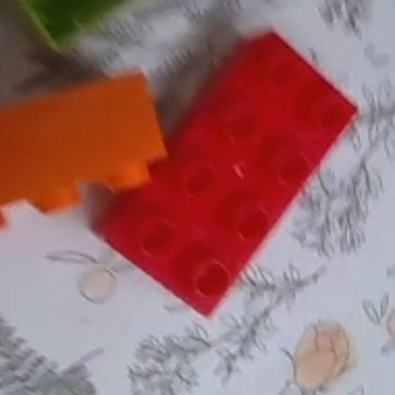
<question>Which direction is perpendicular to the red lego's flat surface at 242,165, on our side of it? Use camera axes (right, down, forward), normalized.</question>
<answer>(0.27, 0.05, -0.96)</answer>
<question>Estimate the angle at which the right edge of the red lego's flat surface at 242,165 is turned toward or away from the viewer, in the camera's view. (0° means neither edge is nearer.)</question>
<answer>19 degrees away</answer>
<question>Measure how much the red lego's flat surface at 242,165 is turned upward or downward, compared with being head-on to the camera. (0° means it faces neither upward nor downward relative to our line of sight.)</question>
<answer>1 degree down</answer>
